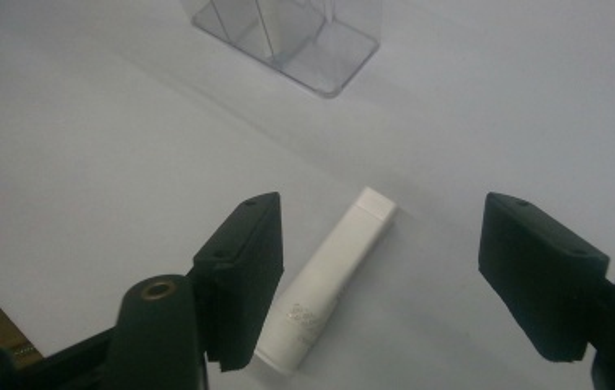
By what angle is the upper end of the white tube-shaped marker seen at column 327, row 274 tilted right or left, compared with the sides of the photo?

Right by 34 degrees.

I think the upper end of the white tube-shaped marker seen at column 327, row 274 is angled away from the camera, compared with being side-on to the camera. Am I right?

Yes.

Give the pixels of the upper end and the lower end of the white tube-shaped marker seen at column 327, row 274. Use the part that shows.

column 381, row 195 and column 266, row 362

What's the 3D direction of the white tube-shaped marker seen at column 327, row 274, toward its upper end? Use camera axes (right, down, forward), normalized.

(0.59, -0.76, 0.28)

